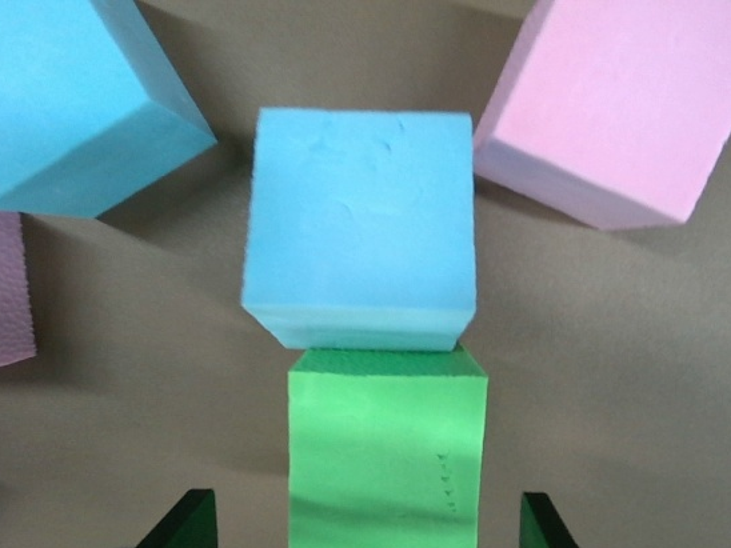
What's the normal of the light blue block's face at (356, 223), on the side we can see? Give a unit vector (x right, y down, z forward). x=-0.04, y=-0.19, z=-0.98
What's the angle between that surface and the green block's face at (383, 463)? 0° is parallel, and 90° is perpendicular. 13°
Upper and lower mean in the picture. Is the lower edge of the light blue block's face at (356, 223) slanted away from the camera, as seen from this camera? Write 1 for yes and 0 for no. 0
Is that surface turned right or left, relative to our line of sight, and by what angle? 3° left
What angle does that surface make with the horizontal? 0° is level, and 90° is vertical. 15°
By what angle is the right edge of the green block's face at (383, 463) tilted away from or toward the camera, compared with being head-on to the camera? 1° toward
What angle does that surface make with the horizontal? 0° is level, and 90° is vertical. 2°
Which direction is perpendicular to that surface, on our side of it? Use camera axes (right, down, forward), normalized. x=-0.05, y=0.02, z=-1.00
